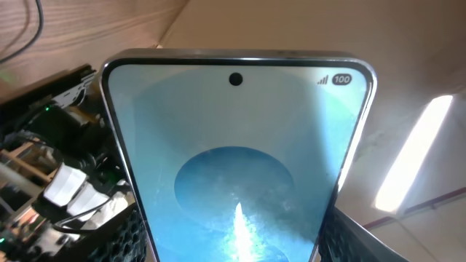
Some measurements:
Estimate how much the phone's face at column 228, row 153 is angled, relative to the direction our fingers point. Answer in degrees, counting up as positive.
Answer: -4
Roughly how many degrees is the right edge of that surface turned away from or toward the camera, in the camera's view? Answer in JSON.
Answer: {"direction": "toward", "degrees": 4}
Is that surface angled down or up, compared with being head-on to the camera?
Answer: down
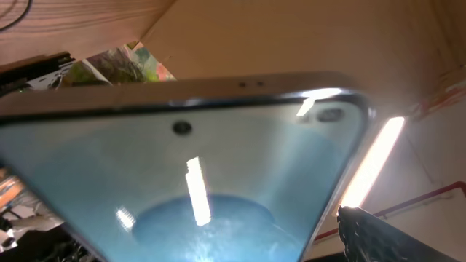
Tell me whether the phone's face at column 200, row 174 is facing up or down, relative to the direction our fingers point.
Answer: down
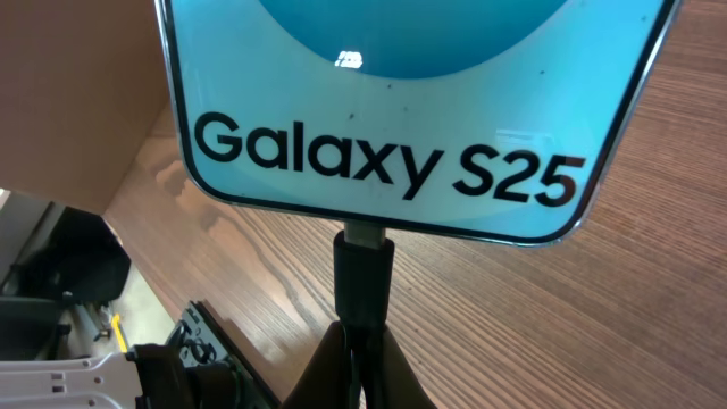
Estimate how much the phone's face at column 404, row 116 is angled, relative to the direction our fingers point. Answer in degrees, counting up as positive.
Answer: -3
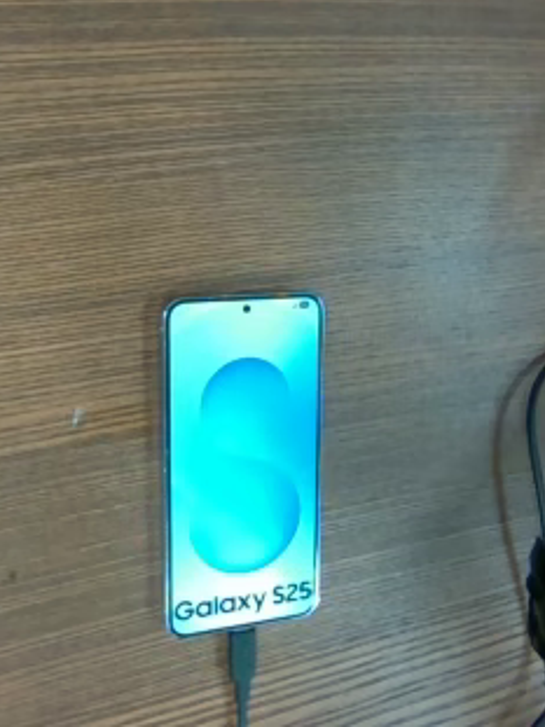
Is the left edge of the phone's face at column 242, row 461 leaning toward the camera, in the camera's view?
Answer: yes
